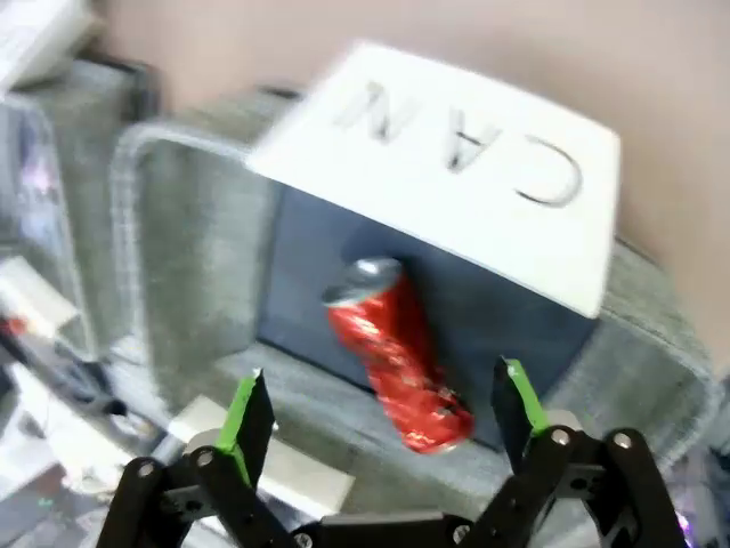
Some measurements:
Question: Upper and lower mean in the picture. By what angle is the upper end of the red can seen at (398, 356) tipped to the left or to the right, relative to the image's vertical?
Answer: 24 deg to the left

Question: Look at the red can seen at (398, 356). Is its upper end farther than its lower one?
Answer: no

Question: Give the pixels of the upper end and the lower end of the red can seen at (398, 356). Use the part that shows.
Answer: (356, 261) and (441, 451)

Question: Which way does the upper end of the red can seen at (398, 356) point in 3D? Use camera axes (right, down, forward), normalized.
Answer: [-0.38, -0.85, -0.35]

